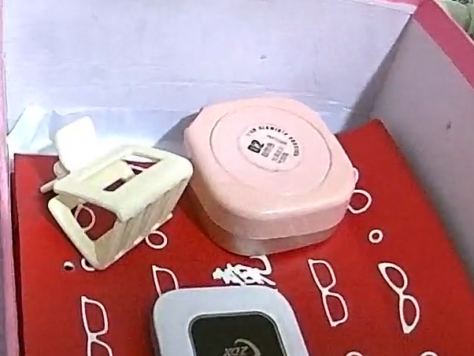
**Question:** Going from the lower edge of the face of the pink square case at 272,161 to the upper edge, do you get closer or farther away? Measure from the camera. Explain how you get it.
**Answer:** Normal (right, down, forward): x=0.21, y=-0.63, z=-0.75
Result: Farther away

